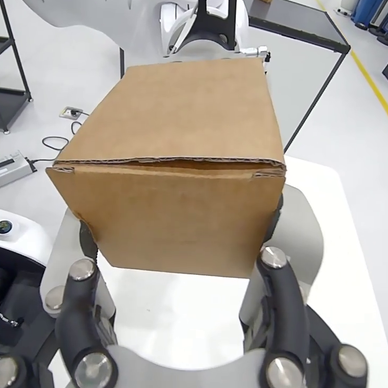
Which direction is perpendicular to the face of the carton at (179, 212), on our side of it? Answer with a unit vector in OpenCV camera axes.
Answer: [-0.10, 0.64, -0.76]
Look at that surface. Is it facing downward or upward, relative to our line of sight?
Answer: downward
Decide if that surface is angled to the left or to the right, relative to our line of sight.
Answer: to the left
